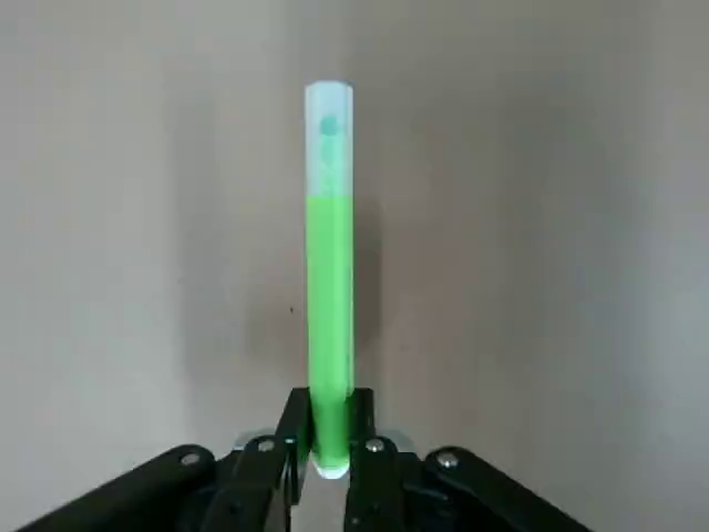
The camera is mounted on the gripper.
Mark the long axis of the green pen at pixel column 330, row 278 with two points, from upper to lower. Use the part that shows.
column 329, row 81 and column 332, row 478
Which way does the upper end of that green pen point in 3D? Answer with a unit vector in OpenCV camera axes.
[0.00, -1.00, -0.06]
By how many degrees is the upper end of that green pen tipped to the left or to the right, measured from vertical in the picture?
0 deg
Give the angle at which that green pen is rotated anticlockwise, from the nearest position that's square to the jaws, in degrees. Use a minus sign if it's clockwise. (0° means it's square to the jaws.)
0
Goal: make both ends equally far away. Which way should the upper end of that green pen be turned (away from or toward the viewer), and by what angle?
turn it away from the viewer by 6 deg
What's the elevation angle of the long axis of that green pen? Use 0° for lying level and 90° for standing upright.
1 deg
